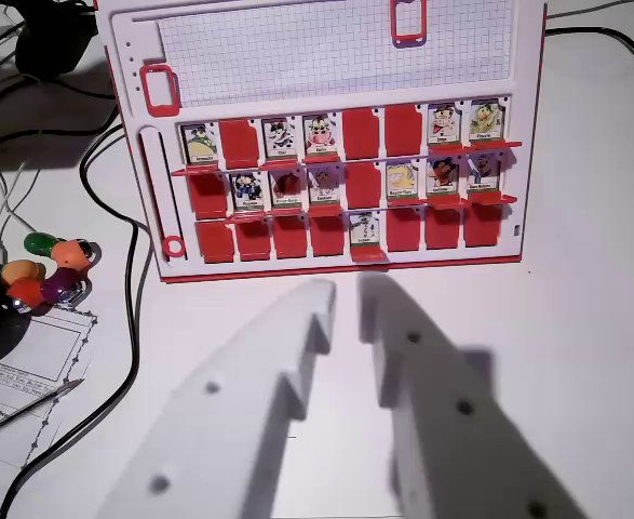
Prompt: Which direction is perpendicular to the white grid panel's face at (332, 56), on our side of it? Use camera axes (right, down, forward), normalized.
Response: [-0.03, 0.36, -0.93]

